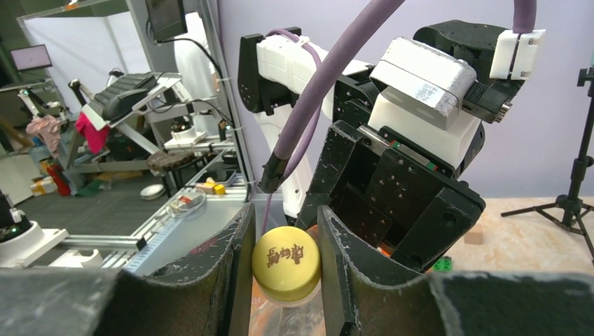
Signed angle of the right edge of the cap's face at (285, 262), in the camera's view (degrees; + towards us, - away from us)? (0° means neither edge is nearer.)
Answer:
7
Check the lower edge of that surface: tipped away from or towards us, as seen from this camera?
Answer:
towards
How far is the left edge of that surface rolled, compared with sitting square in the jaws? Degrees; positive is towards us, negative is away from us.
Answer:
-5
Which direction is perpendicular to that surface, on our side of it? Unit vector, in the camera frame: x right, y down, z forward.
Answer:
[-0.08, -0.56, -0.82]
